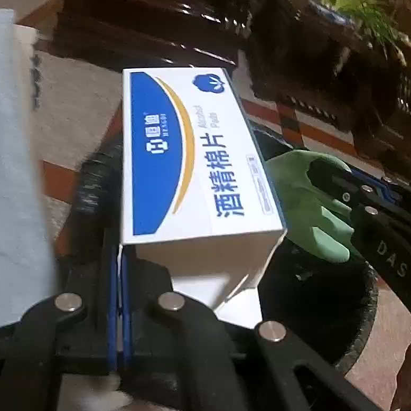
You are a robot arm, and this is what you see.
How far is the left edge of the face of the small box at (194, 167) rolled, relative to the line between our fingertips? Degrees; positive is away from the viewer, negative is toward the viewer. 7
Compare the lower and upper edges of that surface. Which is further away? the upper edge
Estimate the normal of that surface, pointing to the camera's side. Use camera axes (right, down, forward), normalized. [0.10, -0.57, -0.82]
